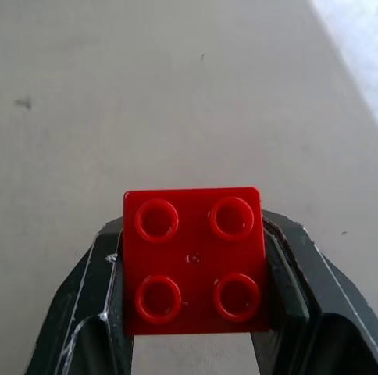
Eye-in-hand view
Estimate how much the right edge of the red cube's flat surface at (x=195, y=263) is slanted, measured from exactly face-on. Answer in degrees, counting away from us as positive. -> 4
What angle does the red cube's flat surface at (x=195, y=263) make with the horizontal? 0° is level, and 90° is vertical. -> 14 deg.
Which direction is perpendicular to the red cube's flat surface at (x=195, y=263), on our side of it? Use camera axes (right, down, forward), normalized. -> x=0.04, y=-0.14, z=-0.99
